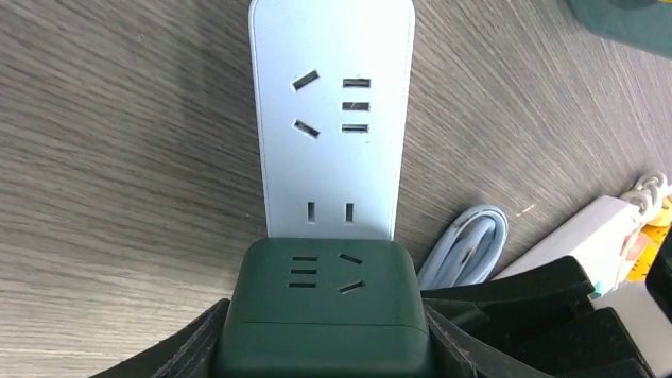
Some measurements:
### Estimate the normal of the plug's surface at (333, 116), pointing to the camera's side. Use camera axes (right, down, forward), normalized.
x=0.02, y=0.42, z=-0.91

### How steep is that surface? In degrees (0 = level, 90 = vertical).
34°

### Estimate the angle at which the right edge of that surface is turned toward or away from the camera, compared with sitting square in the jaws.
0°

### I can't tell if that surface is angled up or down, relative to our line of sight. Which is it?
Down

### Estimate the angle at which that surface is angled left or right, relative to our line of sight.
Right by 1°

